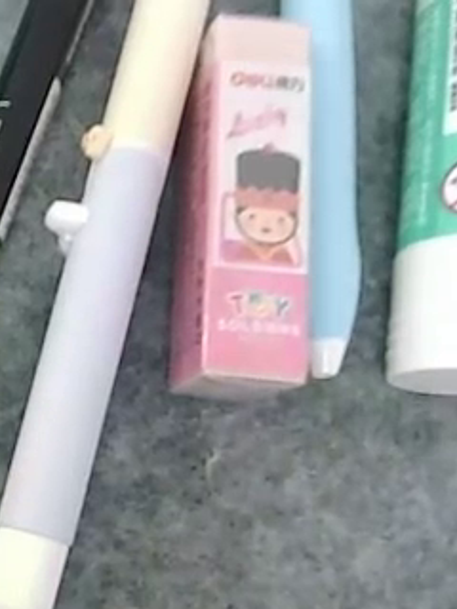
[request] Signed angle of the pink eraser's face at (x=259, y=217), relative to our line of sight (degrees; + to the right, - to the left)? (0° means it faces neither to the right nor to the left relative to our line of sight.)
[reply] 24
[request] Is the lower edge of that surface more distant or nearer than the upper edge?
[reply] nearer
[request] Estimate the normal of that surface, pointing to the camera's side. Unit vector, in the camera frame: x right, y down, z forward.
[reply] (0.37, -0.28, -0.89)
